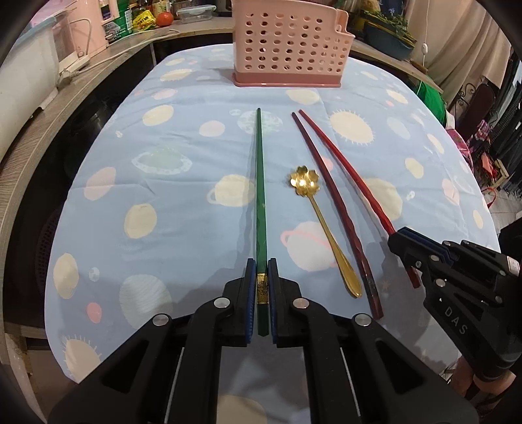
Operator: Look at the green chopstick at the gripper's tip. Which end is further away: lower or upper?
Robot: upper
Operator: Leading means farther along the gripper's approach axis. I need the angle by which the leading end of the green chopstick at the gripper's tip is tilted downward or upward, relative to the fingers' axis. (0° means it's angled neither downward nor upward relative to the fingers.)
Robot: 39° up
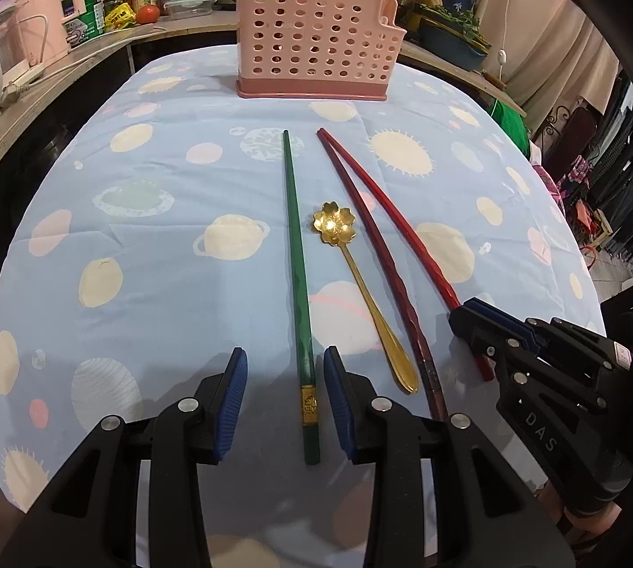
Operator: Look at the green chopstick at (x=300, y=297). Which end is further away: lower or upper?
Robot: upper
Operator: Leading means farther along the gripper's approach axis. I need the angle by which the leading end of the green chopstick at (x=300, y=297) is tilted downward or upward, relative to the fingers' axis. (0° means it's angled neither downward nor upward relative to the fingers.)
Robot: 49° up
